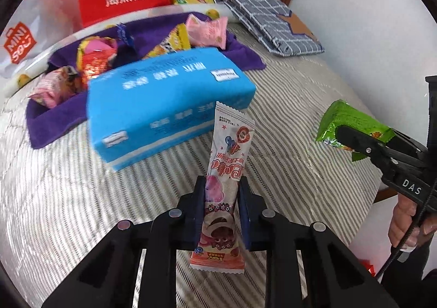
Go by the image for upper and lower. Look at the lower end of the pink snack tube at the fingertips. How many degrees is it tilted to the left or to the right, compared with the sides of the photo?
8 degrees left.
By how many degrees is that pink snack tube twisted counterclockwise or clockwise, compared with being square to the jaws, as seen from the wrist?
10 degrees CW.
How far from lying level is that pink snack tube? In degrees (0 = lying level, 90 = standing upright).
12 degrees.
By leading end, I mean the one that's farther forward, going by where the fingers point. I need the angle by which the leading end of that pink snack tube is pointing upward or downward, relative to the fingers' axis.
54 degrees up.
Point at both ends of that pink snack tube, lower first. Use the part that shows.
(212, 271) and (235, 103)
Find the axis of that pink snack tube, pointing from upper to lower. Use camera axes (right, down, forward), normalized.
[-0.14, 0.95, -0.27]
